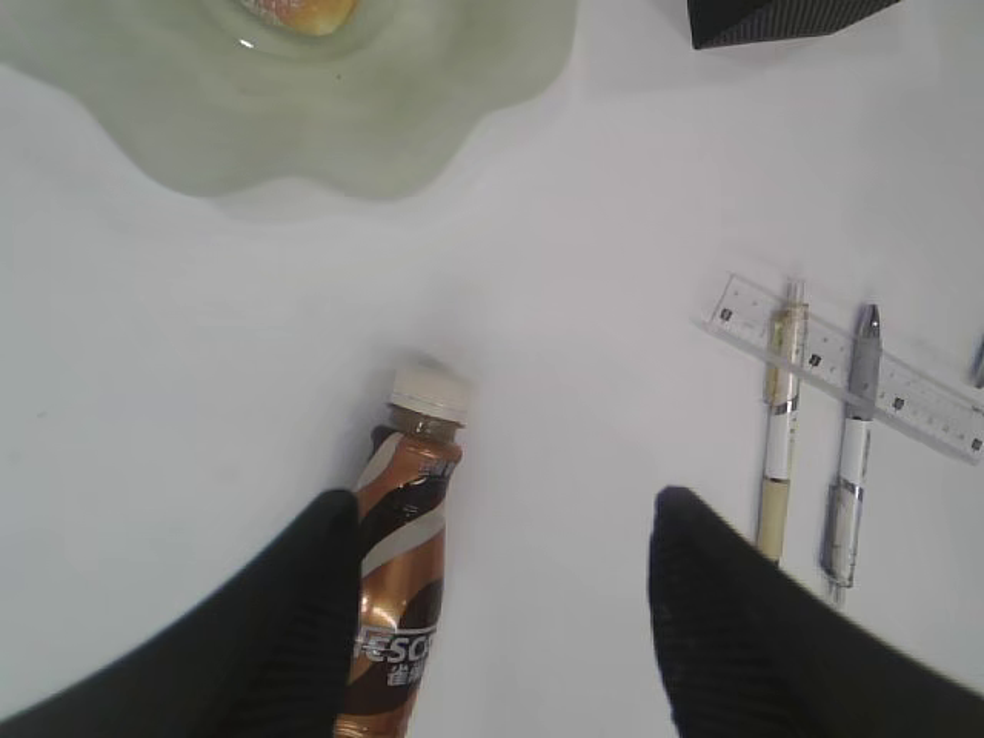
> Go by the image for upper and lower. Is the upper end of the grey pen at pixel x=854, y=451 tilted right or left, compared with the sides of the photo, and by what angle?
9° right.
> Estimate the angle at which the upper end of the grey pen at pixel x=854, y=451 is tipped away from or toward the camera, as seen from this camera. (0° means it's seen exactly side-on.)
7° toward the camera.
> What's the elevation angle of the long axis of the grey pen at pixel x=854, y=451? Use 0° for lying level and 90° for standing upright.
0°.
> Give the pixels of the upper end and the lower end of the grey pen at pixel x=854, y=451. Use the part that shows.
x=876, y=305 and x=832, y=601
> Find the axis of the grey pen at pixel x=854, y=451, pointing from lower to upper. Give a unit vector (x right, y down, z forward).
[0.12, -0.99, -0.08]
